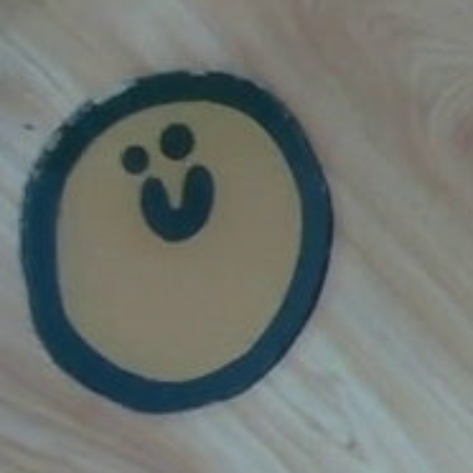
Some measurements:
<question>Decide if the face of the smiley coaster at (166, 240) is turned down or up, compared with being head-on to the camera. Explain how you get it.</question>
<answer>Normal (right, down, forward): (-0.62, -0.23, -0.75)
Result: Up.</answer>
